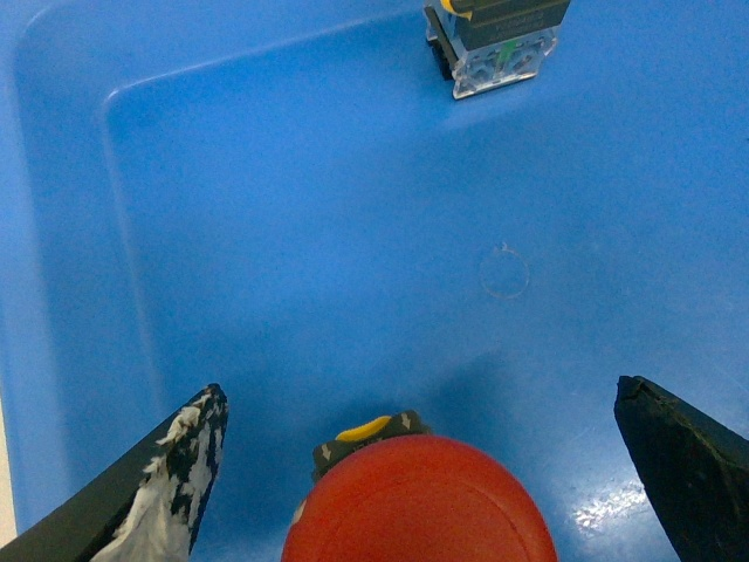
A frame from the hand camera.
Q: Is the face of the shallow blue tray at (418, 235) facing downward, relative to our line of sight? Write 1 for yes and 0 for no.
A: 0
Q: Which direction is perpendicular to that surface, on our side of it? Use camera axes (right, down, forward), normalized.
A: (0.01, -0.28, -0.96)
